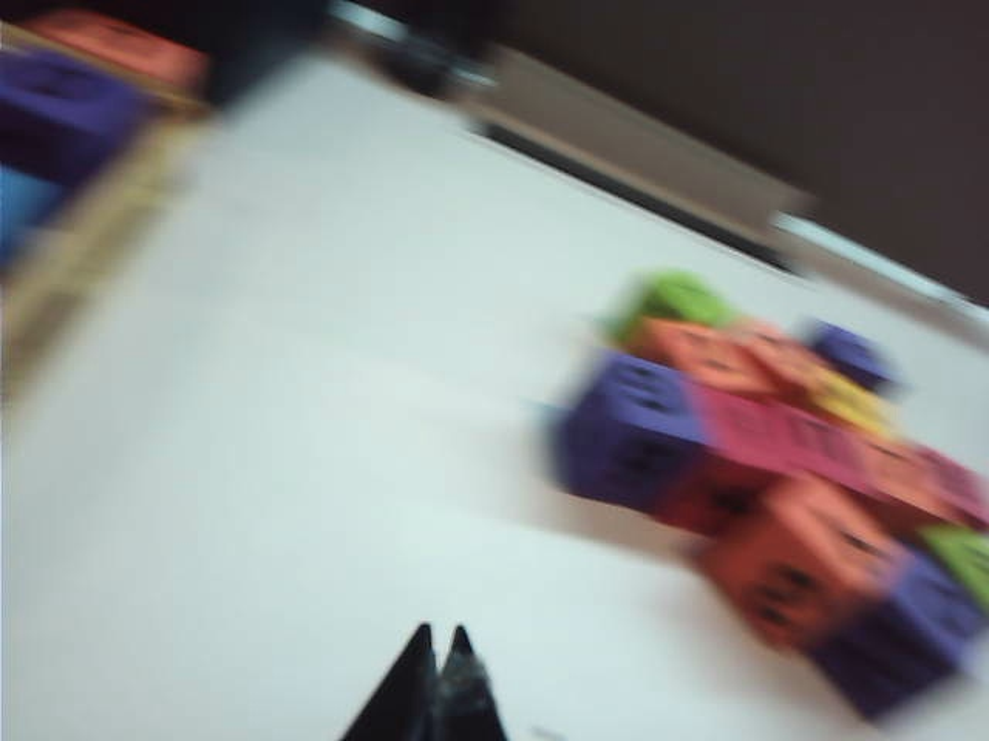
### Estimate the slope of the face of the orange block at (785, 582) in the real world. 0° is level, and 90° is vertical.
90°.

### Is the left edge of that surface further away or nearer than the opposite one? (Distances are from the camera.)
Further away.

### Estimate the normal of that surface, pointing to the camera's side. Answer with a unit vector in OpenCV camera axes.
x=-0.67, y=0.17, z=-0.72

